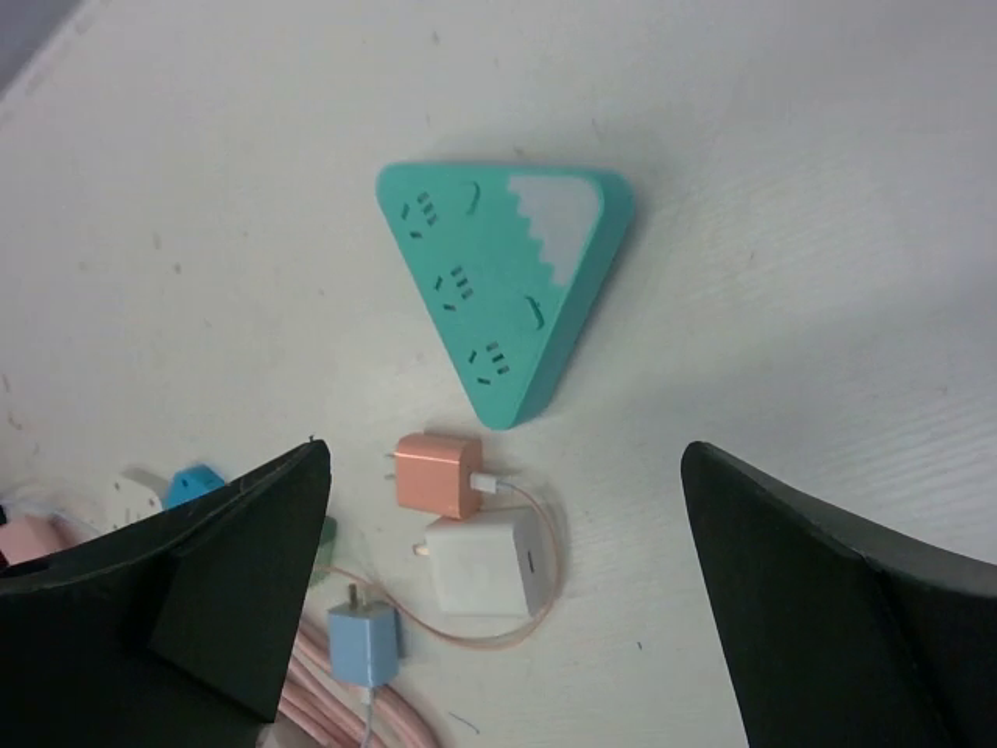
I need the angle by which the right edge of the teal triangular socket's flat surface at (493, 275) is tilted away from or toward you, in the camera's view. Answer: 35 degrees toward me
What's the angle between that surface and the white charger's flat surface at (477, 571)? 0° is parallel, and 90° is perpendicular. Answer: 11 degrees
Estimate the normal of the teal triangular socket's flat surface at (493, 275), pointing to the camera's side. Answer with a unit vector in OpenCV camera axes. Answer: x=-0.56, y=0.20, z=-0.80
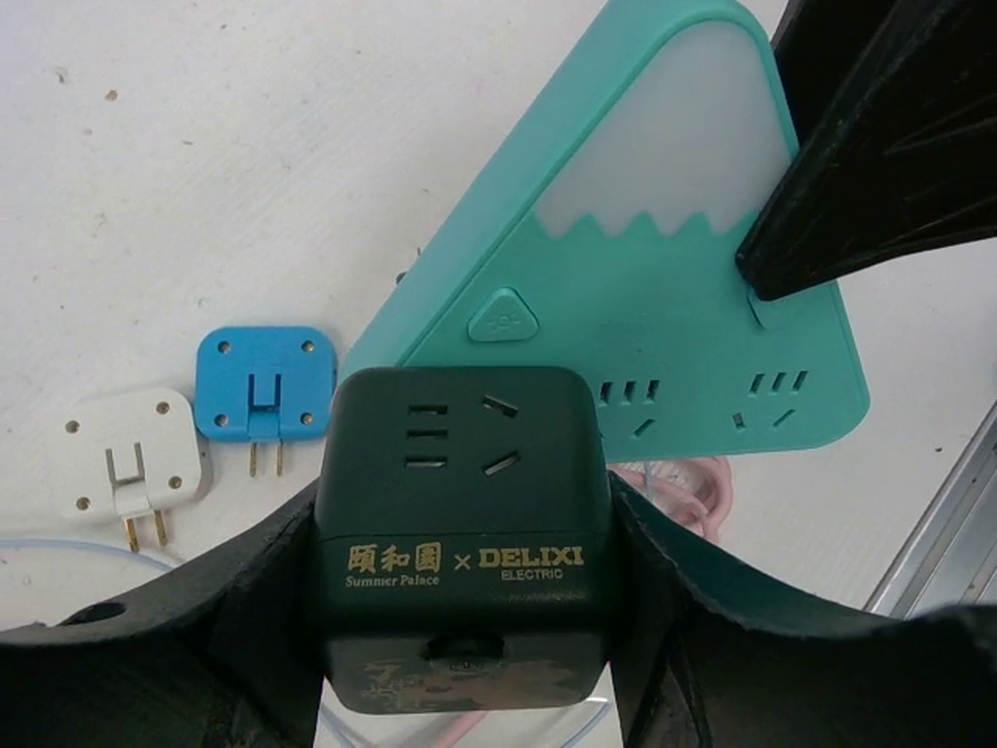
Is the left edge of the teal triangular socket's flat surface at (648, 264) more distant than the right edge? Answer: no
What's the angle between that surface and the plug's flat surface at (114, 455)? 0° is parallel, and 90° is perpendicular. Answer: 47 degrees
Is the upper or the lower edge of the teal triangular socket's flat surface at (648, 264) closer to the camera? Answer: the upper edge
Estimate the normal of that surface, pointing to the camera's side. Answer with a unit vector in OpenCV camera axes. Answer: x=0.14, y=0.59, z=-0.80
